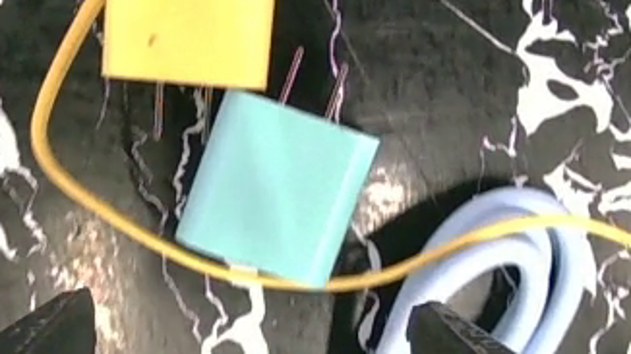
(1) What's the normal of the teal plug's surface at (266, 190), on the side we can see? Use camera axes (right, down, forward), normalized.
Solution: [0.08, -0.03, -1.00]
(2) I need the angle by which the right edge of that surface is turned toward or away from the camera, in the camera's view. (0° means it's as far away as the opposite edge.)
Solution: 1° away from the camera.
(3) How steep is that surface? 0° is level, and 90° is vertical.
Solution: 9°.
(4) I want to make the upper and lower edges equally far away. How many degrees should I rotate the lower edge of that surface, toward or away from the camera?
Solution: 0°.
